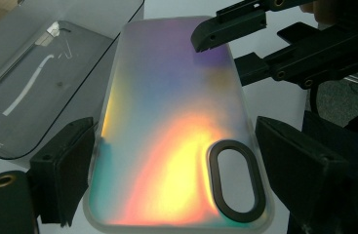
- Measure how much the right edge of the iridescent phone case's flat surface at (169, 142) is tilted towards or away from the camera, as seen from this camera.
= 1 degree away
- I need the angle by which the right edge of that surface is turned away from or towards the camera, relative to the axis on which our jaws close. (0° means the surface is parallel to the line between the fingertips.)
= 3 degrees towards
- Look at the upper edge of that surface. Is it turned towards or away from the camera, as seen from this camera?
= Away
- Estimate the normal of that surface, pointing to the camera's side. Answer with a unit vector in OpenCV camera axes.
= [0.06, -0.51, -0.86]
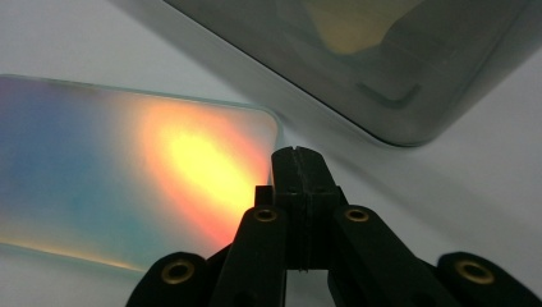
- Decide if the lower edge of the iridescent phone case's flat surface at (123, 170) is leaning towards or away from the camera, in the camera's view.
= Towards
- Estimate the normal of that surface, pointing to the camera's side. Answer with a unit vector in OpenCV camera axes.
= [-0.02, -0.42, -0.91]
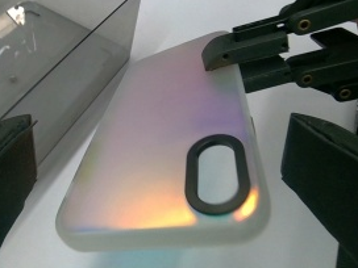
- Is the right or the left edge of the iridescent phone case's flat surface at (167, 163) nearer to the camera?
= Right
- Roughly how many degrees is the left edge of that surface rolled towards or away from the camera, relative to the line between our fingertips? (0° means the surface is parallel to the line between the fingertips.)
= 26 degrees away
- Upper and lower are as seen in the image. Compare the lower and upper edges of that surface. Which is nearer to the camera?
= Lower
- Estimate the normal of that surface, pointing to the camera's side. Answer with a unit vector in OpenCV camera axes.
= [-0.35, -0.74, -0.57]
